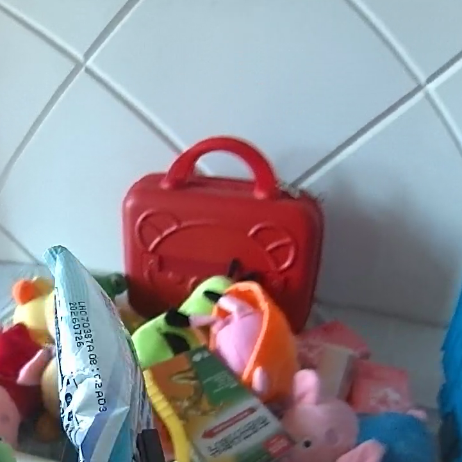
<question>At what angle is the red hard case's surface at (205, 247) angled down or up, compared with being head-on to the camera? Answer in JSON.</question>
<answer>{"direction": "down", "degrees": 17}</answer>
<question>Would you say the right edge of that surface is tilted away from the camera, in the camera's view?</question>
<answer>No</answer>
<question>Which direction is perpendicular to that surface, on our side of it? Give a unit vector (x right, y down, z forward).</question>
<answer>[-0.18, 0.24, -0.95]</answer>
